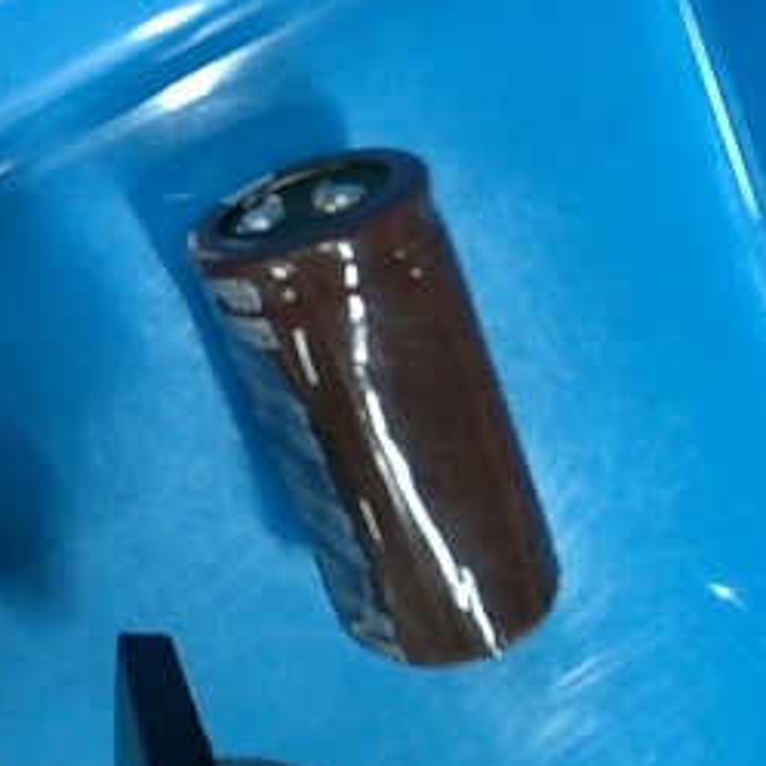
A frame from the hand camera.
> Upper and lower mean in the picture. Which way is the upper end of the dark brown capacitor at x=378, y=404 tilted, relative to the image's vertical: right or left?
Left.
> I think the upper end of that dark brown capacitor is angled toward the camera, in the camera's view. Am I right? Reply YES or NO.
YES
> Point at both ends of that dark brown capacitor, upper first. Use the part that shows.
x=300, y=164 and x=460, y=662
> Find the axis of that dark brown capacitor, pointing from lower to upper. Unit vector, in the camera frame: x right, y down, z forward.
(-0.24, -0.84, -0.49)
